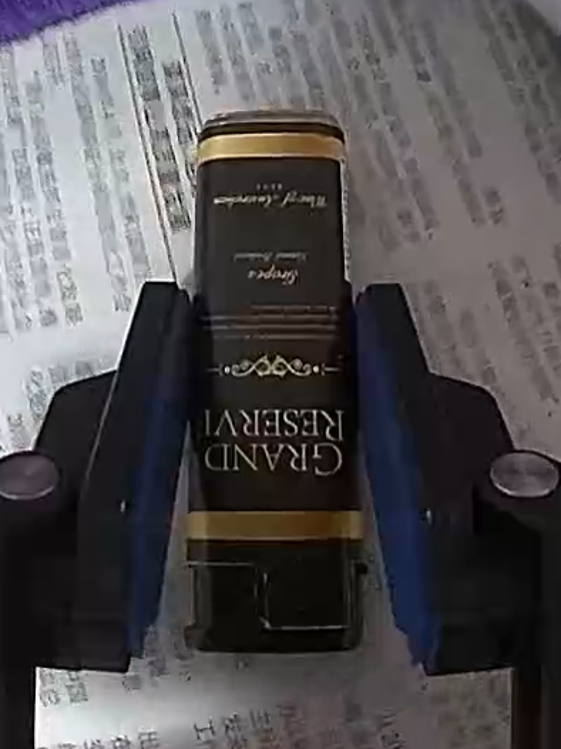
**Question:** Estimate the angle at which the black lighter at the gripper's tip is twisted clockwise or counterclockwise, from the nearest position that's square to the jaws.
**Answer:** 2° counterclockwise

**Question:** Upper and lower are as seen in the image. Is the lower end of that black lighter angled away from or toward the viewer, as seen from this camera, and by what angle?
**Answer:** 10° toward the viewer

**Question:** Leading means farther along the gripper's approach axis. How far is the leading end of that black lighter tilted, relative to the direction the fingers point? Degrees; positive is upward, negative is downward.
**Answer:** 46

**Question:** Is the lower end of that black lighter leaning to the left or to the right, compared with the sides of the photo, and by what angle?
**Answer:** 1° to the right

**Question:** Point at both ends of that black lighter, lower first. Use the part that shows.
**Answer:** (280, 652) and (267, 110)

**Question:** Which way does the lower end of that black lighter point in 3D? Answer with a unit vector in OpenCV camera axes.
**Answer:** (0.03, 0.99, -0.17)

